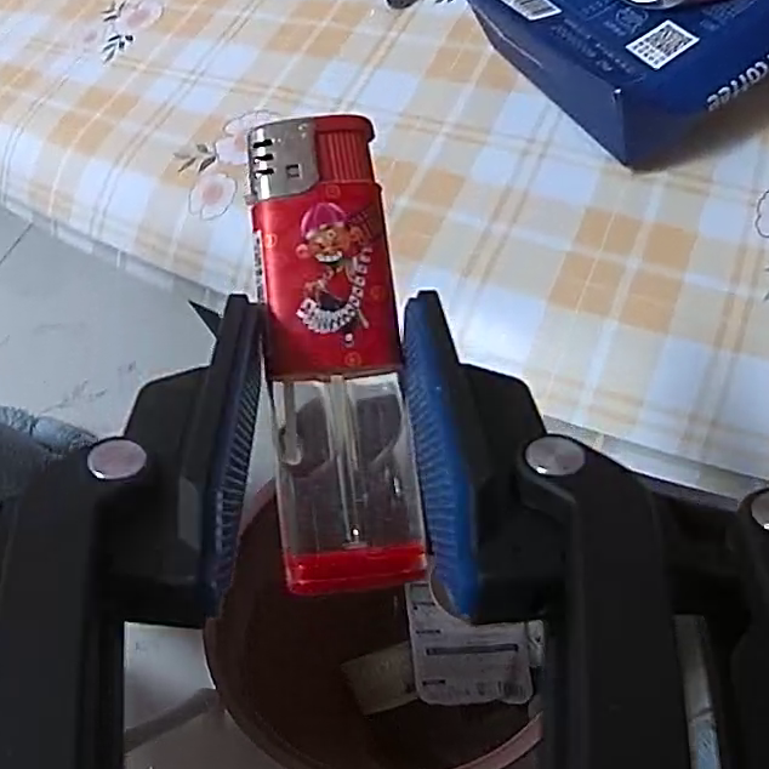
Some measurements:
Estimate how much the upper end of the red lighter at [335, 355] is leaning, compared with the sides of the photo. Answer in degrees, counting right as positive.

-5

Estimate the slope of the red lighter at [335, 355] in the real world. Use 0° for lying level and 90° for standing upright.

23°

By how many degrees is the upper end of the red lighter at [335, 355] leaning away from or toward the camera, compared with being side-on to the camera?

5° away from the camera

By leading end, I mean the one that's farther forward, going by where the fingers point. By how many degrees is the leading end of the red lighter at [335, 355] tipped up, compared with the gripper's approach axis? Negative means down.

53

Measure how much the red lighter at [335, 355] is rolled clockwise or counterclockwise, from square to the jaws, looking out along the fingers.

7° counterclockwise

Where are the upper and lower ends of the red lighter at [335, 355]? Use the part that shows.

[313, 116] and [359, 590]

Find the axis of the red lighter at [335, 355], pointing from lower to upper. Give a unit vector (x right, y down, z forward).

(-0.11, -0.99, 0.04)

